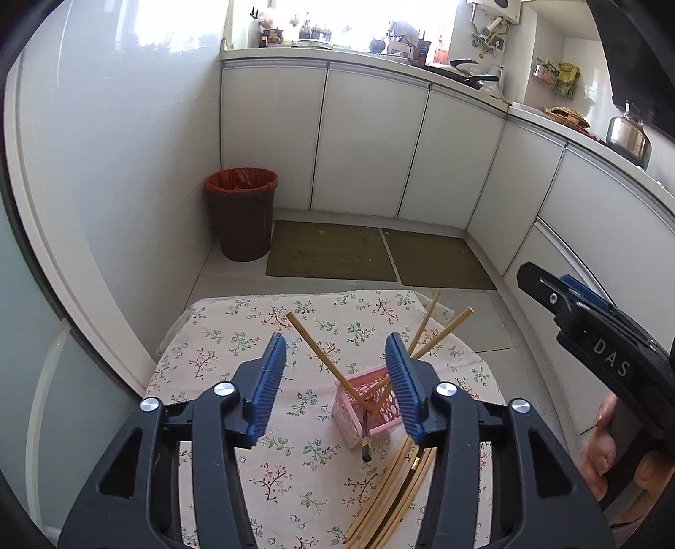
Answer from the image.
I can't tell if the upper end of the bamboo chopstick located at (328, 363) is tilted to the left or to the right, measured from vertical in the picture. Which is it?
left
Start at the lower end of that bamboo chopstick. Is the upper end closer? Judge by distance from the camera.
yes
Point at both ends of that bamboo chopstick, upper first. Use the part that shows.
(287, 312) and (371, 412)
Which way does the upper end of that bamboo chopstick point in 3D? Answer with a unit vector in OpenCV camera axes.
x=-0.52, y=-0.80, z=-0.31
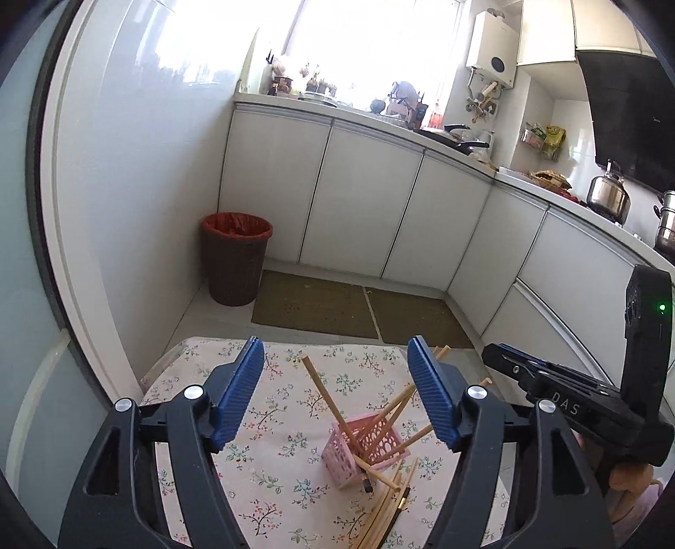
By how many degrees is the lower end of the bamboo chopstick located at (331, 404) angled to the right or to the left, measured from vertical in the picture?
right by 31°
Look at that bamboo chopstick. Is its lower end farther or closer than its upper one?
farther
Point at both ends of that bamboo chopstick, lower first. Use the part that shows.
(360, 451) and (303, 357)
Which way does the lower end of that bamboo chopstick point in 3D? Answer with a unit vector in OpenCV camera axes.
x=0.39, y=0.90, z=0.19
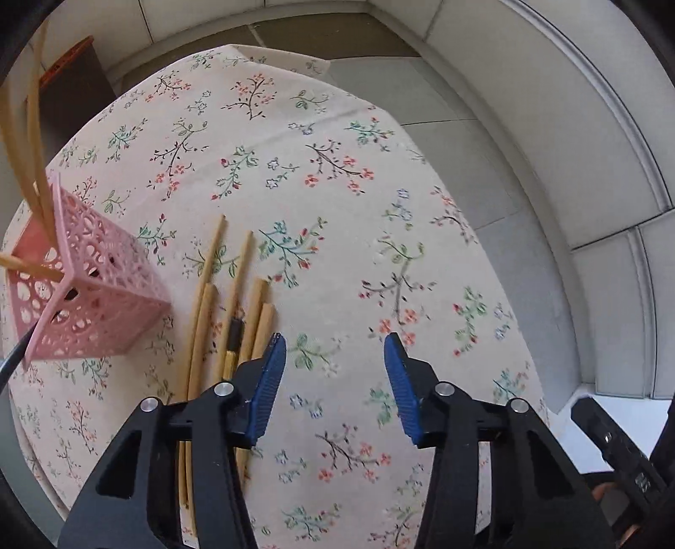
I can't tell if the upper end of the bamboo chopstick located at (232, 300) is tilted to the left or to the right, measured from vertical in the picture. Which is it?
right
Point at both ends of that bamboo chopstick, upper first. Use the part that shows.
(252, 231) and (217, 370)
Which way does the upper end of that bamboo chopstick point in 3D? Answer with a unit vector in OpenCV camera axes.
x=0.21, y=-0.95, z=0.24
